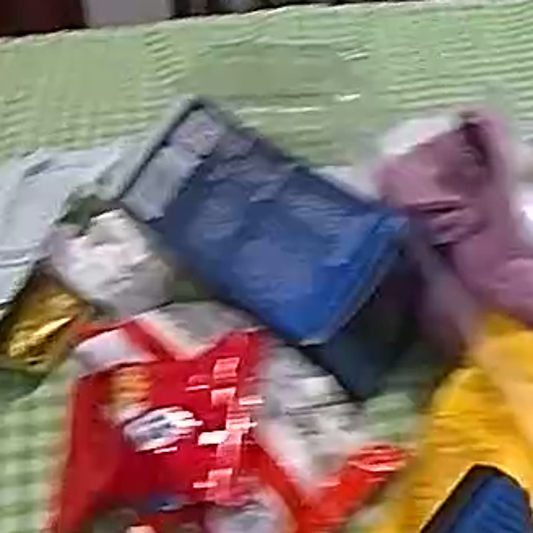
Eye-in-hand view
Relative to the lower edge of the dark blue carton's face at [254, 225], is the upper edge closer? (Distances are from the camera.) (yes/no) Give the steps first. Normal (right, down, forward): x=-0.37, y=-0.44, z=-0.82
Result: no
